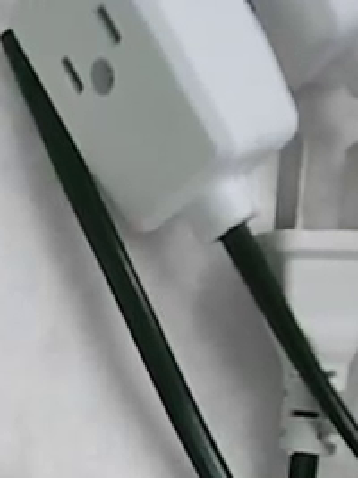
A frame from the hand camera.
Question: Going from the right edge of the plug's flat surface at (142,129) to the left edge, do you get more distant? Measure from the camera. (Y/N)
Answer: Y

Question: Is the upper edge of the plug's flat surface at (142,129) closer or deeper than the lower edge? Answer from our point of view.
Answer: closer

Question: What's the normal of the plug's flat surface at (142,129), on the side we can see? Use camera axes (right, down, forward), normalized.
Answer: x=-0.57, y=0.32, z=-0.76

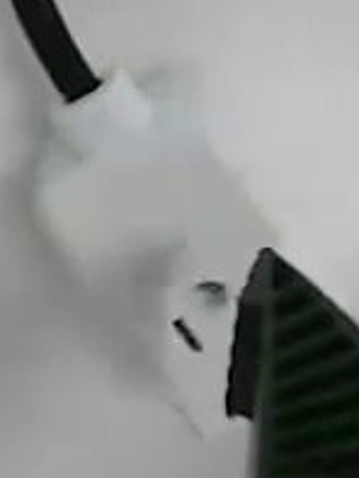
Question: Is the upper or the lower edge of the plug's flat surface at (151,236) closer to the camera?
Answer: the upper edge

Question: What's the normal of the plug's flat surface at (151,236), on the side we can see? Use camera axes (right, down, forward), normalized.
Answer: x=0.09, y=0.67, z=-0.74

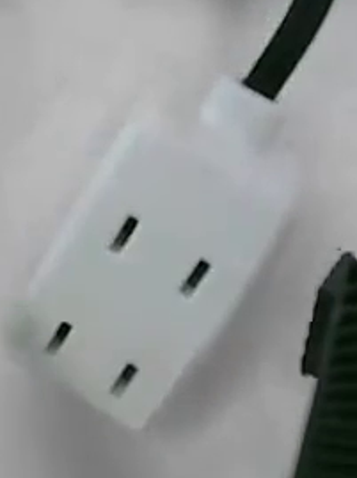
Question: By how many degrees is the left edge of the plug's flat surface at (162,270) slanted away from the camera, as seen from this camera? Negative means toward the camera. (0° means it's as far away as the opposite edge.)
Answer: -2

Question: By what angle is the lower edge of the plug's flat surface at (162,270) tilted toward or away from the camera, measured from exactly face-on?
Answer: away from the camera by 23°

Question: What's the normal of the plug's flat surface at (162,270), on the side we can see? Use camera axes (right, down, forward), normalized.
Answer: x=0.05, y=0.35, z=-0.93

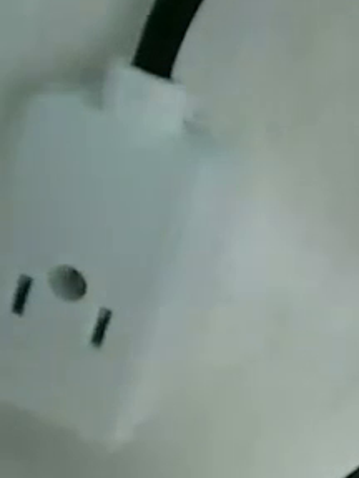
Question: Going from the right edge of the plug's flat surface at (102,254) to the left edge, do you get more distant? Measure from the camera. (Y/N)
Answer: Y

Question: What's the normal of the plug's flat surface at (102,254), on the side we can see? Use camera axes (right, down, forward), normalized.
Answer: x=-0.35, y=0.27, z=-0.90

